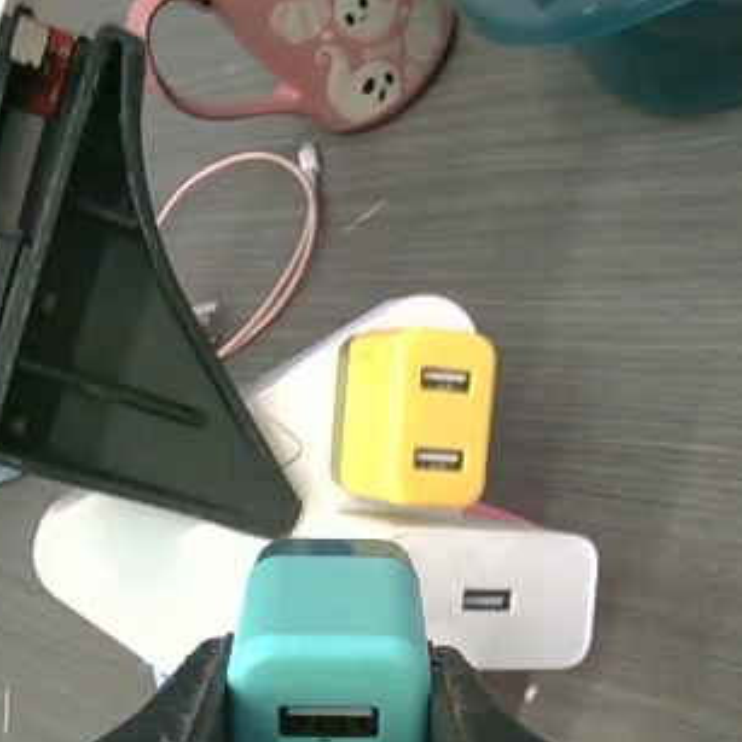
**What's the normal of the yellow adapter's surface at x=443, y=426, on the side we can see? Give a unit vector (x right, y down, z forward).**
x=0.32, y=-0.04, z=-0.95

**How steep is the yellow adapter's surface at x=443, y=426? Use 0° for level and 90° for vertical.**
60°.

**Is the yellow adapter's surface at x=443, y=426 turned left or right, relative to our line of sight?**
Right.

